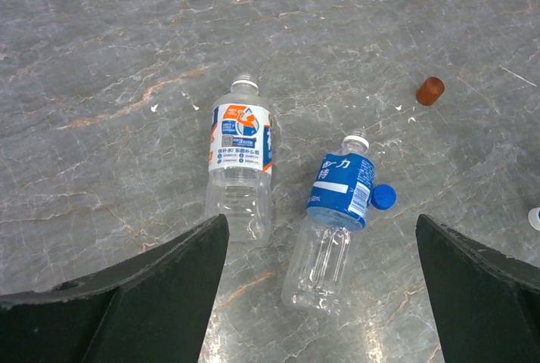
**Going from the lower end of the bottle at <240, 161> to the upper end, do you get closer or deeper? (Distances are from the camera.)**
Deeper

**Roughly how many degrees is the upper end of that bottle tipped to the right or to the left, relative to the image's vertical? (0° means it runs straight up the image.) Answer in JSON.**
{"direction": "right", "degrees": 1}

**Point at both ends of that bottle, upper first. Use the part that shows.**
<242, 73> and <239, 246>

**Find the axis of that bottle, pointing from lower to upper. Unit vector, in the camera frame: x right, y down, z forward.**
[-0.01, -0.96, 0.28]

